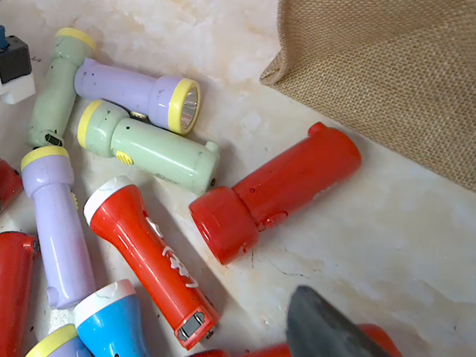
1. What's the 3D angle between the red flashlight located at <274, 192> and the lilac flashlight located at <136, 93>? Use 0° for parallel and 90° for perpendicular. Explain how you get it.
Ends: right <351, 140>; left <204, 239>
Axis, left to right (right, down, forward): x=0.80, y=-0.53, z=0.29
Other ends: right <198, 113>; left <75, 73>
Other axis, left to right: x=0.91, y=0.34, z=-0.23
Result: 61 degrees
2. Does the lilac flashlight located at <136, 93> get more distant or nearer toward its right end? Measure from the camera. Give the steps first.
Ends: right <198, 113>; left <75, 73>
Axis, left to right (right, down, forward): x=0.91, y=0.34, z=-0.23
Result: Nearer
